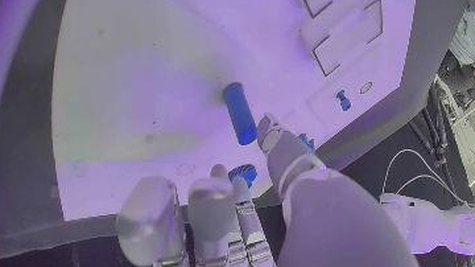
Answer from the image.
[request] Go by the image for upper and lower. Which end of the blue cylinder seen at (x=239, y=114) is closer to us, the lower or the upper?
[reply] the lower end
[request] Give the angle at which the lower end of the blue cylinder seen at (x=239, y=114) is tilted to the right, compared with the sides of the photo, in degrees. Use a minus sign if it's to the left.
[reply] 18
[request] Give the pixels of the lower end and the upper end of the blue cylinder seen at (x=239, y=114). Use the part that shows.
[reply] (x=249, y=142) and (x=230, y=84)
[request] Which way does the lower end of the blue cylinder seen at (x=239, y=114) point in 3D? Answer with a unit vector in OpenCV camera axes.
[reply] [0.31, 0.78, -0.55]
